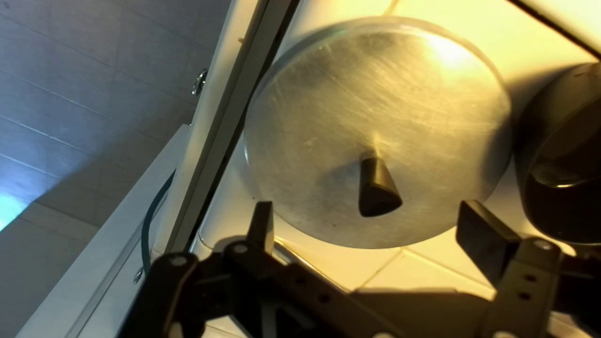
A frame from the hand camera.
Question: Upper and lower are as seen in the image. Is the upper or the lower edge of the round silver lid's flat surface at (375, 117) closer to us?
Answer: The upper edge

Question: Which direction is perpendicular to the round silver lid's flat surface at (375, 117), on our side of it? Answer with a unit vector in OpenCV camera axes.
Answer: x=-0.12, y=0.57, z=-0.81

